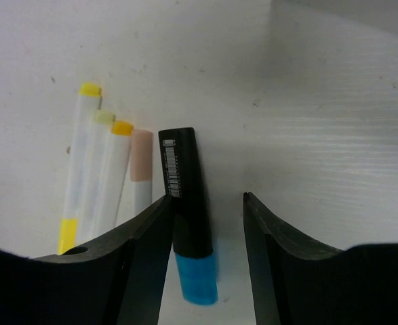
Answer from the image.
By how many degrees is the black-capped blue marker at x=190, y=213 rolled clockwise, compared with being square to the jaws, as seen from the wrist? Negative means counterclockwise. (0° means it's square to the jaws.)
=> -8
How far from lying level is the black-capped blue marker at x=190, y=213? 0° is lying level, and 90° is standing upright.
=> 2 deg
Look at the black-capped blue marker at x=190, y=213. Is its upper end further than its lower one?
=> no
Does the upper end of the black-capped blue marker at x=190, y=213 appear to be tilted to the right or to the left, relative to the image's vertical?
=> left
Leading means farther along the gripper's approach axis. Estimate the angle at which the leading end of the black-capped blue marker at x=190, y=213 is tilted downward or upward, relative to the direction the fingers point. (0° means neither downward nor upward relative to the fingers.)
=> up by 48 deg
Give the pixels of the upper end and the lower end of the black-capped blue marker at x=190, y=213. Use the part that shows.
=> x=178, y=128 and x=203, y=305
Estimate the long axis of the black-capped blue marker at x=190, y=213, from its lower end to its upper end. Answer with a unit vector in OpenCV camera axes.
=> (-0.13, -0.98, -0.12)
